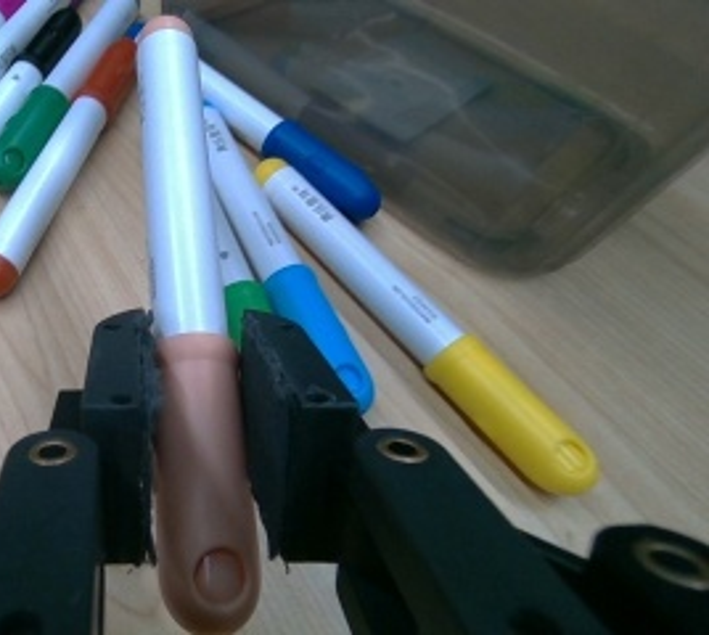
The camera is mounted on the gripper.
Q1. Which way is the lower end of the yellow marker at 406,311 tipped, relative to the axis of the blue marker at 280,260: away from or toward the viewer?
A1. away

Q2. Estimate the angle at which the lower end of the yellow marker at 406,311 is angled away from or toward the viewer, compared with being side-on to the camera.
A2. 12° toward

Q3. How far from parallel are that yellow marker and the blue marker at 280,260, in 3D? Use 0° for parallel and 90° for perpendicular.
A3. 12°

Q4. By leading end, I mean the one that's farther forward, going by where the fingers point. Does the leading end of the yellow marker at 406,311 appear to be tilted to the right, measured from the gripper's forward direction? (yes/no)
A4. no

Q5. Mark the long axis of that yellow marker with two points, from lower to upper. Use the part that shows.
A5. 584,490 and 260,165

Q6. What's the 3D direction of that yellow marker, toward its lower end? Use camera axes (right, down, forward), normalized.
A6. x=0.64, y=0.73, z=-0.23

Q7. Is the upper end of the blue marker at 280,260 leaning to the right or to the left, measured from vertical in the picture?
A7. left

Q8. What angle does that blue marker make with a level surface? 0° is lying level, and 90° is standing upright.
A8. 0°

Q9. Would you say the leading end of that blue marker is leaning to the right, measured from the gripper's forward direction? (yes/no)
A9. no

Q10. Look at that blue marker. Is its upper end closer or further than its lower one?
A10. further

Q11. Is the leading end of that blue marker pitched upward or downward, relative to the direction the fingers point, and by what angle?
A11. 39° up

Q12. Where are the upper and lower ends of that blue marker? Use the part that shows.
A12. 191,116 and 369,408

